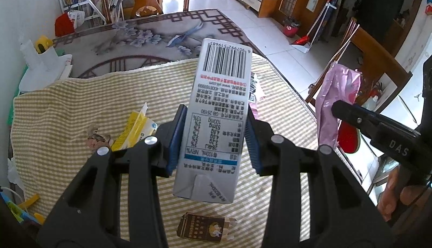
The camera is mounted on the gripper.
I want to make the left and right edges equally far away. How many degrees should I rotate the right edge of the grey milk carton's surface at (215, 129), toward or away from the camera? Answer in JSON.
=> {"turn": "toward", "degrees": 8}
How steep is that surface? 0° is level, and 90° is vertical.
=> 23 degrees
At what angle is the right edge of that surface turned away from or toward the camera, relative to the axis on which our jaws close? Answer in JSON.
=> {"direction": "away", "degrees": 6}
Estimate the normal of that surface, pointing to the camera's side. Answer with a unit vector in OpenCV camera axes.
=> x=0.13, y=-0.07, z=-0.99
